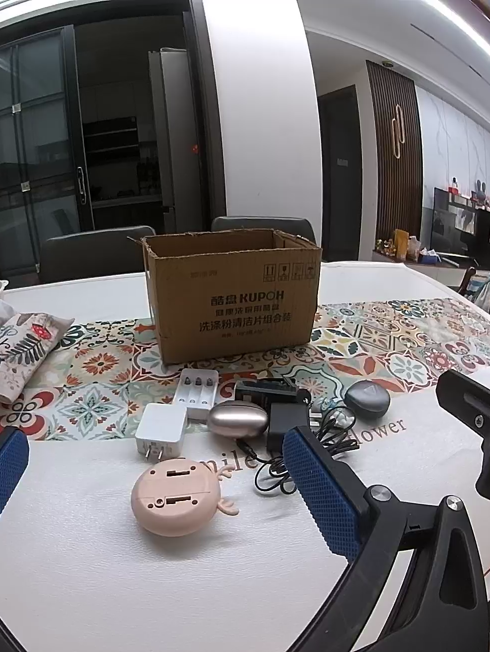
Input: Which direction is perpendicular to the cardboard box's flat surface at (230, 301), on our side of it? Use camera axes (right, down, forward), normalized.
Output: x=0.35, y=0.47, z=-0.81
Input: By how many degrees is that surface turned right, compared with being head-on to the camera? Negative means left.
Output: 20
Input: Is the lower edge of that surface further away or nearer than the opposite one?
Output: Further away
